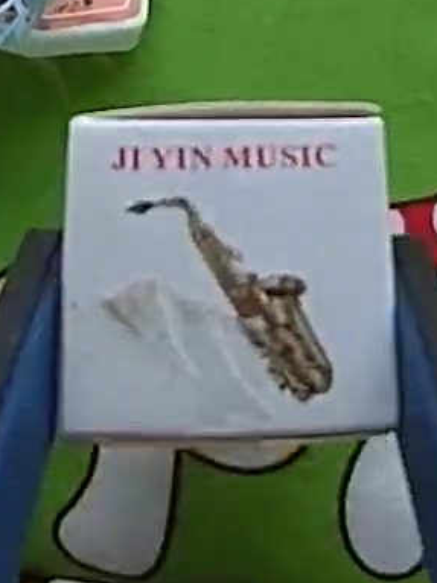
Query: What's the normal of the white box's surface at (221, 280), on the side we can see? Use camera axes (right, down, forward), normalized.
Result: (-0.02, -0.16, -0.99)
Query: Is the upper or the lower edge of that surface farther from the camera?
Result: the upper edge
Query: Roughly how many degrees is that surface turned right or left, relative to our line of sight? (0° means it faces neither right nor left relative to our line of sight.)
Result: left by 1 deg
